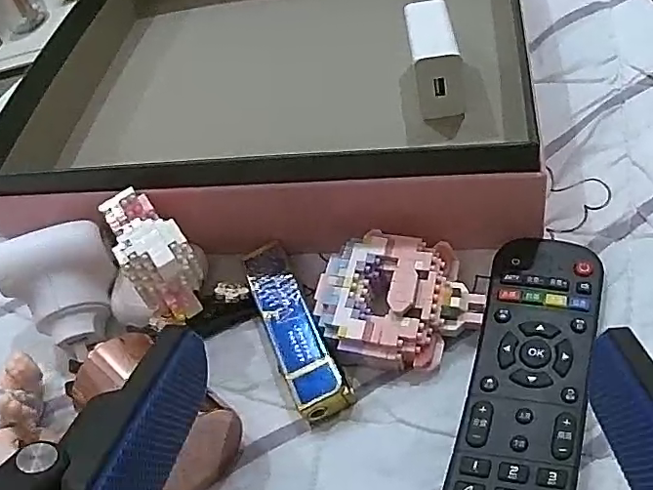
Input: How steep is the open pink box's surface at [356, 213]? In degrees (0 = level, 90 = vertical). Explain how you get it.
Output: Normal (right, down, forward): x=-0.14, y=0.80, z=-0.58
Up: x=-0.23, y=-0.57, z=-0.79
Result: 88 deg
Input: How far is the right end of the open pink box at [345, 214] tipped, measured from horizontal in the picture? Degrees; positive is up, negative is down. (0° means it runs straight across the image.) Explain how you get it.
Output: Ends: right [544, 205]; left [146, 220]
Result: 2
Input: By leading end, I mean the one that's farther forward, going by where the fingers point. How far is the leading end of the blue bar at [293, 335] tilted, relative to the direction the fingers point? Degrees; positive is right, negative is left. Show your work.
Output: Ends: upper [259, 251]; lower [329, 418]
Axis, lower to upper (right, down, forward): x=-0.35, y=-0.70, z=0.63
Fingers: x=0.10, y=-0.36, z=0.93
Result: -28
